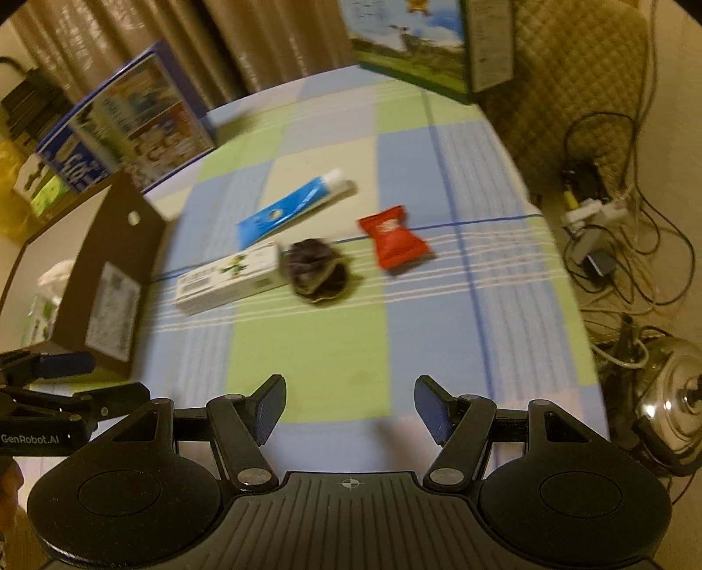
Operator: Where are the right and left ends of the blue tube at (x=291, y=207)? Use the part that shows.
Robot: (x=349, y=176) and (x=235, y=241)
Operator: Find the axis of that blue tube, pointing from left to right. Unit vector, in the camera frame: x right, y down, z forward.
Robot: [0.88, -0.41, -0.24]
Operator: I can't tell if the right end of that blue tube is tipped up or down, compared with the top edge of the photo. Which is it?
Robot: Up.
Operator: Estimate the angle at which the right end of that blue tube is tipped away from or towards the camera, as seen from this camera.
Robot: Towards by 18 degrees.
